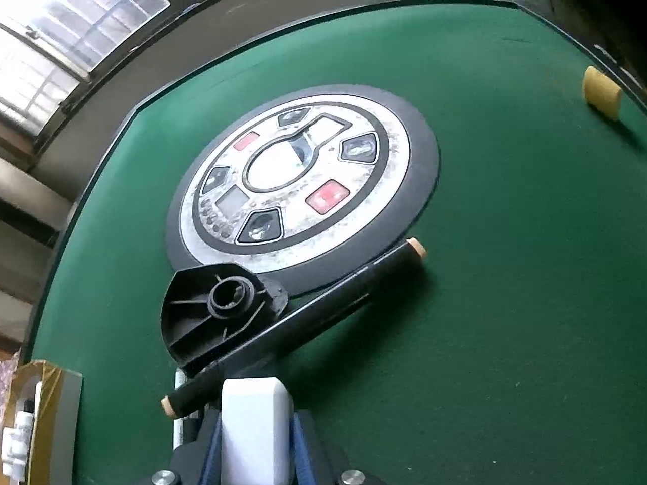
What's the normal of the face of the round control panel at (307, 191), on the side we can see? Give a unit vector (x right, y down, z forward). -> [-0.33, -0.54, -0.77]
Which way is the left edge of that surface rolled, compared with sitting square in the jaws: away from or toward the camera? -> Away
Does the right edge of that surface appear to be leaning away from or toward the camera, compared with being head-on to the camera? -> Toward
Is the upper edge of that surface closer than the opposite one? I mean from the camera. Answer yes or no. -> No
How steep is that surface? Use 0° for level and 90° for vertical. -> 0 degrees
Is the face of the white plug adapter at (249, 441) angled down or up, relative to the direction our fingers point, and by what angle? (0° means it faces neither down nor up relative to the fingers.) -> Up by 36 degrees
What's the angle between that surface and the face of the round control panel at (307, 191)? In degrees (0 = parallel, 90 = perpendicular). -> 21 degrees
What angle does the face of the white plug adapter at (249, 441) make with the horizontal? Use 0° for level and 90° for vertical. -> 21 degrees
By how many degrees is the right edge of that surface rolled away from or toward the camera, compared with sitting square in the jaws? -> Toward by 9 degrees
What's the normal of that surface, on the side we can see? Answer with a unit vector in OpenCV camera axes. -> [0.03, -0.62, -0.78]
